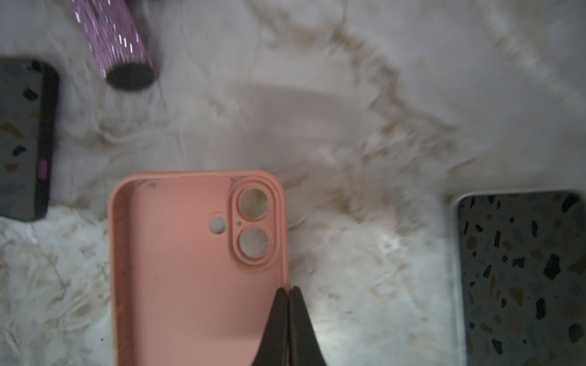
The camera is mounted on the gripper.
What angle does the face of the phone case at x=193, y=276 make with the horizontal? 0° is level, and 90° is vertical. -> 13 degrees
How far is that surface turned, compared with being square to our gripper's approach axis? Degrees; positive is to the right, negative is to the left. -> 2
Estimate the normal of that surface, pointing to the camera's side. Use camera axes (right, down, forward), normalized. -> (0.06, 0.02, -1.00)
